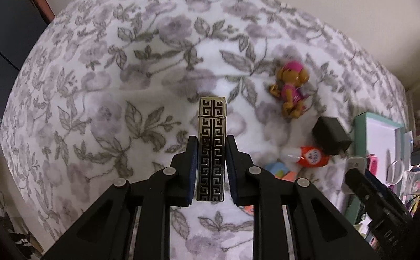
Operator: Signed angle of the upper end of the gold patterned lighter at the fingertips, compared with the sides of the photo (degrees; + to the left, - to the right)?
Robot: -3
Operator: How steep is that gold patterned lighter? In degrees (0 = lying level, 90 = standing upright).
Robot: 4 degrees
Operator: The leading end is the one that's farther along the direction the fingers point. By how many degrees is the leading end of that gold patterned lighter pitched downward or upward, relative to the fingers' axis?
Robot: 57 degrees upward
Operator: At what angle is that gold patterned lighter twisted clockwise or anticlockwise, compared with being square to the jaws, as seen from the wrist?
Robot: 3 degrees clockwise
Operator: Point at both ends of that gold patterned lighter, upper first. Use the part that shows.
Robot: (213, 97) and (209, 201)
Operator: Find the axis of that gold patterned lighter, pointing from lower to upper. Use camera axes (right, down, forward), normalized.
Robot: x=0.04, y=-0.99, z=0.12
